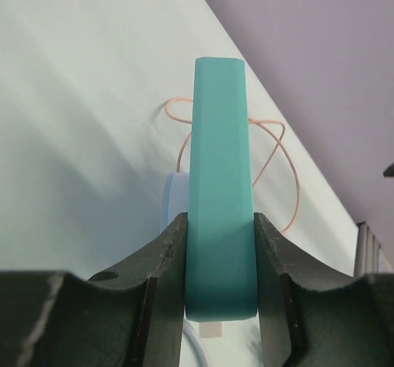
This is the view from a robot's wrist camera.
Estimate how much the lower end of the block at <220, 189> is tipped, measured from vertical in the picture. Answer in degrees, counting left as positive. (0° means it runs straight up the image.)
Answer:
0
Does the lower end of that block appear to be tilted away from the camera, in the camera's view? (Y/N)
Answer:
N
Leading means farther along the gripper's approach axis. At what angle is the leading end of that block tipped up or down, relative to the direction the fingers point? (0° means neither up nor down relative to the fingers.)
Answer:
Up by 10 degrees.
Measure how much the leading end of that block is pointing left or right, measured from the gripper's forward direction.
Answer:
0 degrees.
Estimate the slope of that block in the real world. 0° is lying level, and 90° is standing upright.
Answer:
3 degrees.
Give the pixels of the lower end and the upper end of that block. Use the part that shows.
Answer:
<220, 321> and <220, 57>
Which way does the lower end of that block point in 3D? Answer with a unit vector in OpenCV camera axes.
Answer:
x=-0.04, y=0.88, z=-0.48
